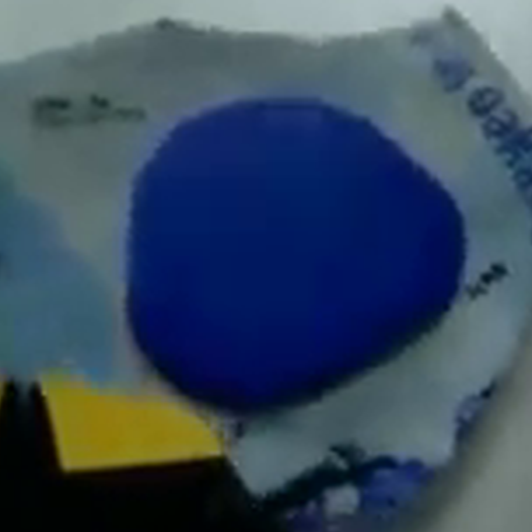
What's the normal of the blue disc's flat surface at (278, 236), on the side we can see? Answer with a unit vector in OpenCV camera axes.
[0.60, -0.29, -0.75]
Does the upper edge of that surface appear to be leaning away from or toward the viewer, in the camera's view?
Away from the viewer
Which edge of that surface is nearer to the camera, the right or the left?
The left edge
